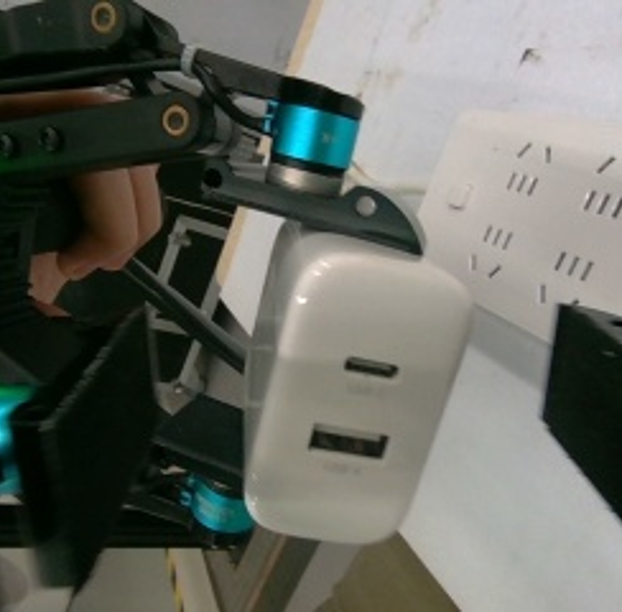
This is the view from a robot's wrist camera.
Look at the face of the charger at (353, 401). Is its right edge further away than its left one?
Yes
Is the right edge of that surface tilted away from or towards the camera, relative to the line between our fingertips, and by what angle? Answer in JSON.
{"direction": "away", "degrees": 3}
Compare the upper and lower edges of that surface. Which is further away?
Lower
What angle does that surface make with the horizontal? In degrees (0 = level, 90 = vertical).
70°
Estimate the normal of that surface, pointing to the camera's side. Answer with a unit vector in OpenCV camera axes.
(0.08, 0.31, -0.95)
